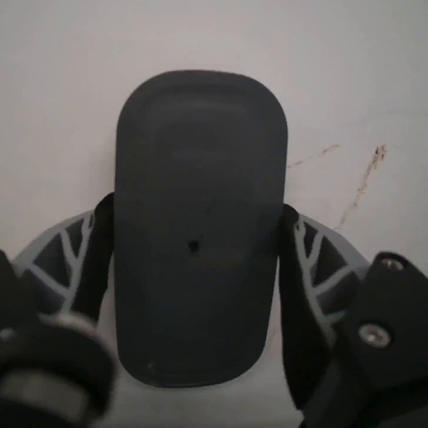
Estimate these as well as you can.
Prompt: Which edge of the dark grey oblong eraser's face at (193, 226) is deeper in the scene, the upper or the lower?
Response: The lower edge.

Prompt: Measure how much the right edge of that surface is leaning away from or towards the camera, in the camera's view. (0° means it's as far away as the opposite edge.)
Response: 8 deg away from the camera.

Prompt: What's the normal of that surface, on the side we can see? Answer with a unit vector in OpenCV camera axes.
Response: x=0.19, y=0.39, z=-0.90

